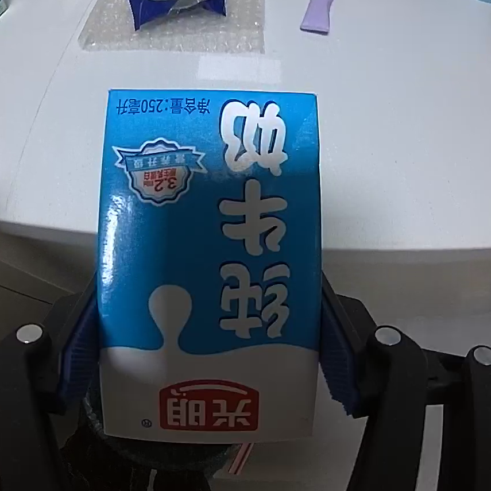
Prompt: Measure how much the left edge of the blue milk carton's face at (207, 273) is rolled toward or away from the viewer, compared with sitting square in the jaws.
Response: 0 degrees

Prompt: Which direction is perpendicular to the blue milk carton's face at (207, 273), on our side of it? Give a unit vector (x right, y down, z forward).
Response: [0.09, 0.00, -1.00]

